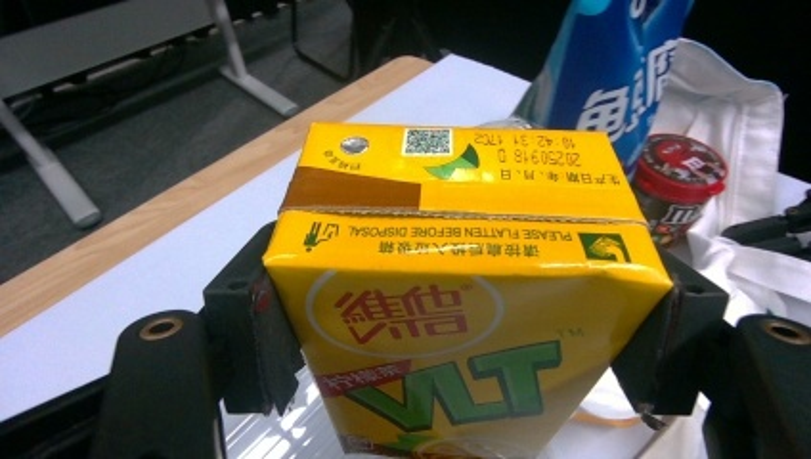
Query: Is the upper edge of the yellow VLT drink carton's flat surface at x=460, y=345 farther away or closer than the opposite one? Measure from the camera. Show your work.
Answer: Normal (right, down, forward): x=-0.05, y=0.66, z=-0.75
Result: Closer.
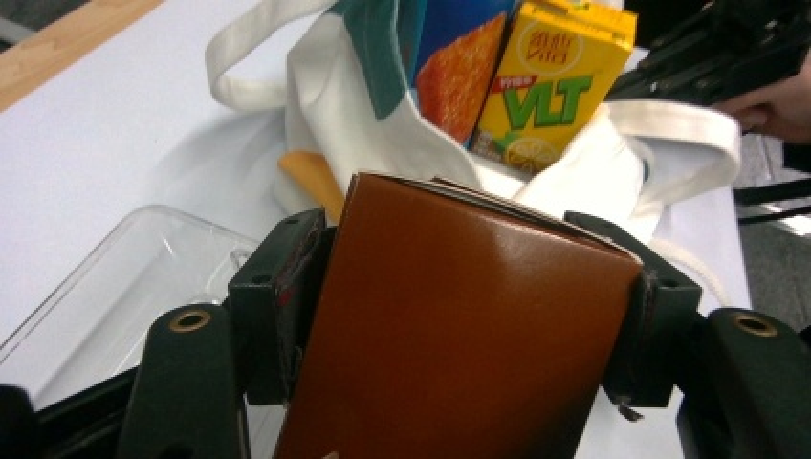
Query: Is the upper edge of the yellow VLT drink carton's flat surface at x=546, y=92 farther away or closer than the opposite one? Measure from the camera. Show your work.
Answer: Normal (right, down, forward): x=-0.35, y=0.73, z=-0.58
Result: Closer.
